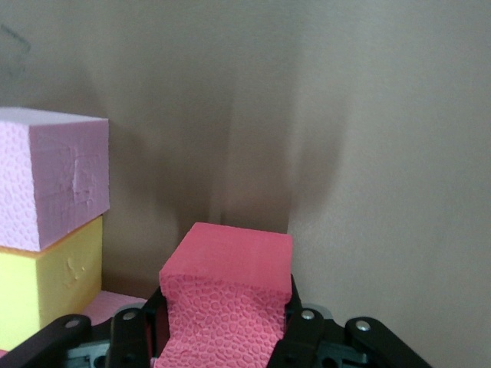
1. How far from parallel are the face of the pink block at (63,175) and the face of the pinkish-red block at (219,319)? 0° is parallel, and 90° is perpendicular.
88 deg
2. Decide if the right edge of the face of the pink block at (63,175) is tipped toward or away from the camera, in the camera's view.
away
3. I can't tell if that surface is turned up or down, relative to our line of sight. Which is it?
down
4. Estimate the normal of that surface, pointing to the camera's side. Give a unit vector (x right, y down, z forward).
(0.99, 0.12, -0.07)
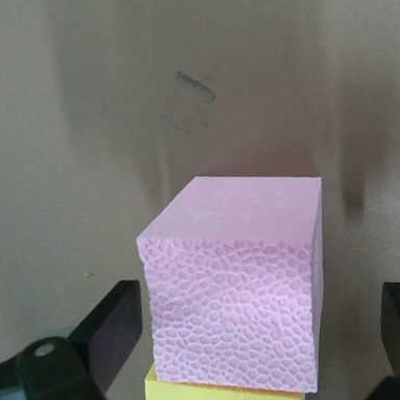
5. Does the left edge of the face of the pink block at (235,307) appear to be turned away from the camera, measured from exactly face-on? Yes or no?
yes
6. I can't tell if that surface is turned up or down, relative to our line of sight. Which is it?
down
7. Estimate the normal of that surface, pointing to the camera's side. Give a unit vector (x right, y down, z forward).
(-0.29, 0.36, -0.89)
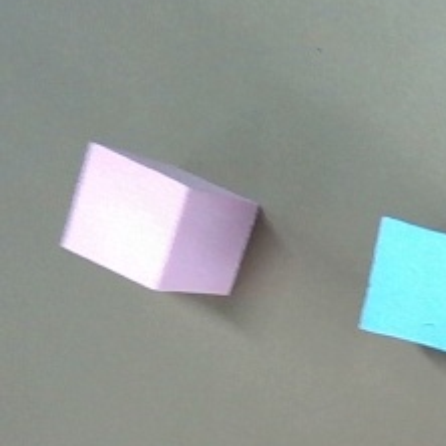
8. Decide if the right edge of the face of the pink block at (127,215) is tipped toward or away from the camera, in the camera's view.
toward
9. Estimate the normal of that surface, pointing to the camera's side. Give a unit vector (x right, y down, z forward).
(-0.58, -0.10, -0.81)
